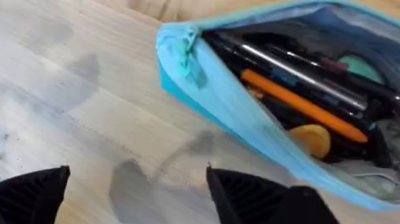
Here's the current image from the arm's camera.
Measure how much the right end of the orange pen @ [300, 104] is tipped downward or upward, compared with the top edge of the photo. 29 deg downward
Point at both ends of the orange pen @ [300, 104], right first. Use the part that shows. [367, 141] and [242, 71]
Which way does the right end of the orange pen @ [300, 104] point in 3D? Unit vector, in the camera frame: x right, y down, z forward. [0.86, 0.51, 0.00]
